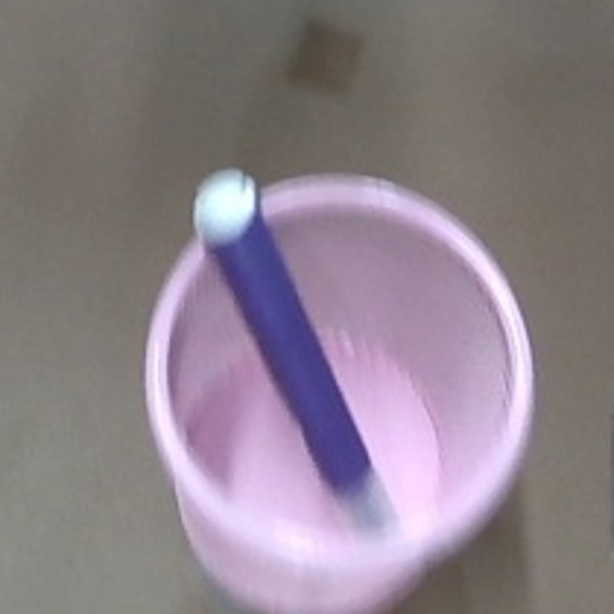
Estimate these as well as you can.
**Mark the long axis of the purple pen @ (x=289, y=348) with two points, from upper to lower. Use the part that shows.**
(x=209, y=176) and (x=375, y=532)

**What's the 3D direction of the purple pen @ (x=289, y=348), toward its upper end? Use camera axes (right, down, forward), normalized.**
x=-0.32, y=-0.69, z=-0.65

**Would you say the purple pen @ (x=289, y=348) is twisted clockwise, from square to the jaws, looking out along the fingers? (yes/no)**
no

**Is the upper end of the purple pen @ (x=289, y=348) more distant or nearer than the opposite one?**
nearer

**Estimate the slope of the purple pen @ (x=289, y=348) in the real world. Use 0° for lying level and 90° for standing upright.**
56 deg

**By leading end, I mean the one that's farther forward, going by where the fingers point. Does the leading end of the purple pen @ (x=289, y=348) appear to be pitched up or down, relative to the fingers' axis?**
down

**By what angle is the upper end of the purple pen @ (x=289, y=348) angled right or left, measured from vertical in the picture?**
25 deg left

